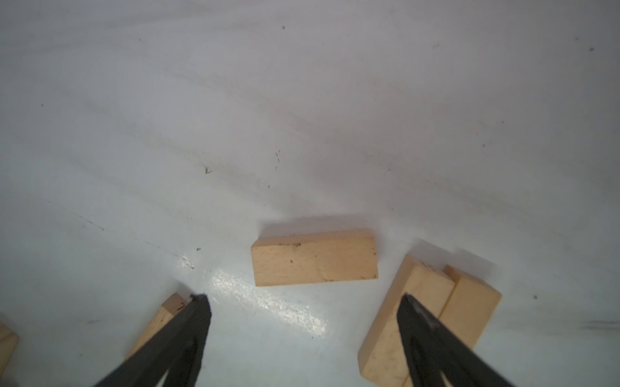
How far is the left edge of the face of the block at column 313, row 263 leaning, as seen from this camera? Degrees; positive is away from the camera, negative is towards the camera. 4
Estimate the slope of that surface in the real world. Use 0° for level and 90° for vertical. 1°
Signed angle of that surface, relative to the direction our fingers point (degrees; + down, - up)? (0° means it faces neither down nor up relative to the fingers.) -22
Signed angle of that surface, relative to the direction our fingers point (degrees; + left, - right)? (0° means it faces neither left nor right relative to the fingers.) 7
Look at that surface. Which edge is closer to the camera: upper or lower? upper
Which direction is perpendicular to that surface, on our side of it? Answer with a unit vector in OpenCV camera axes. (-0.07, 0.13, -0.99)
